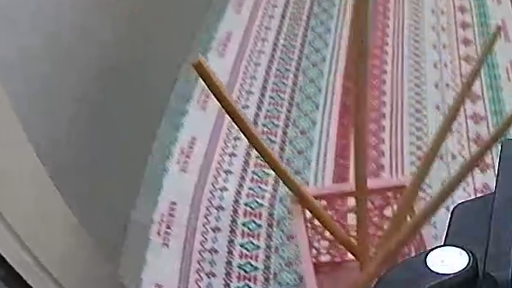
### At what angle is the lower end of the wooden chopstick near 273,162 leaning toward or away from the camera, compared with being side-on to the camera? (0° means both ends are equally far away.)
20° away from the camera.

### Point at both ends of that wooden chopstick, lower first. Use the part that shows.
361,257 and 195,60

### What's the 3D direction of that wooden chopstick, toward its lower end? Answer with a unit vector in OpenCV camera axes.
(0.62, 0.73, 0.27)

